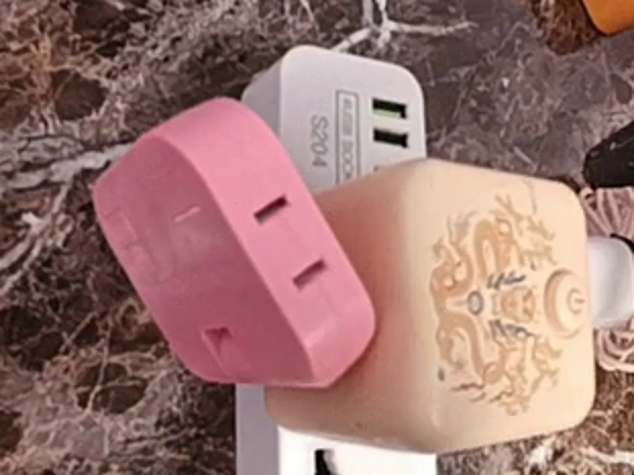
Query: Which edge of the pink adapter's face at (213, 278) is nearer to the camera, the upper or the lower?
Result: The upper edge.
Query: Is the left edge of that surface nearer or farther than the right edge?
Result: Farther.
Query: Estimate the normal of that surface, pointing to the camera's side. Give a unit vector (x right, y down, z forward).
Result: [-0.70, 0.49, -0.52]
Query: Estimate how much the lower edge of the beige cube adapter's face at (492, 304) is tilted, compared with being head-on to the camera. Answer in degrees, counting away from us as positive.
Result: -6
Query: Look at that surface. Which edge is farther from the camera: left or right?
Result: The right edge.
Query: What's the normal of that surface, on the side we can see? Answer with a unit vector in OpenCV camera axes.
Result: [0.52, -0.14, -0.84]
